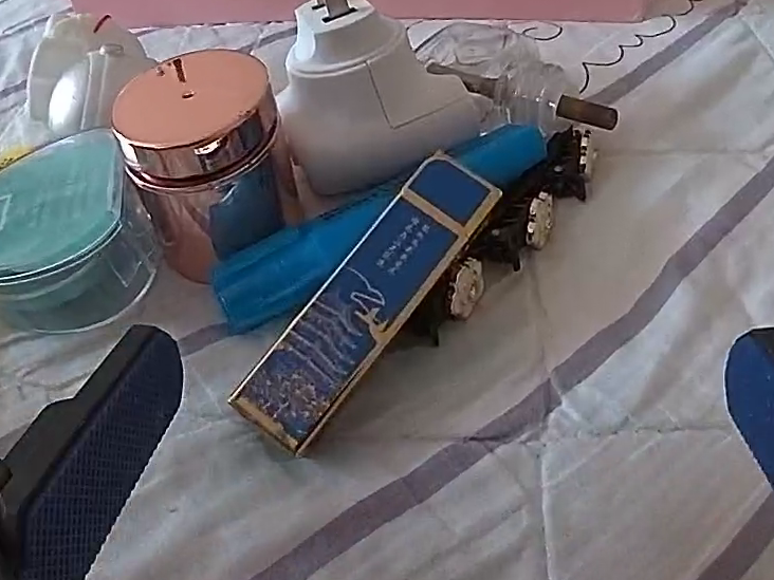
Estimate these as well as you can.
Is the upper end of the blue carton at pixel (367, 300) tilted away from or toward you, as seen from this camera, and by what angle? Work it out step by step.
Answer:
Ends: upper (470, 167); lower (265, 432)
Axis, lower to upper (right, down, forward): (0.60, -0.78, 0.19)
Result: 10° away
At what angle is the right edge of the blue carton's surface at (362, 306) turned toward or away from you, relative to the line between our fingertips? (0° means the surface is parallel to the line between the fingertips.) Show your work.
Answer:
Normal (right, down, forward): (-0.01, -0.24, -0.97)
Line between the fingertips: (1.00, 0.01, -0.09)
Result: 4° away
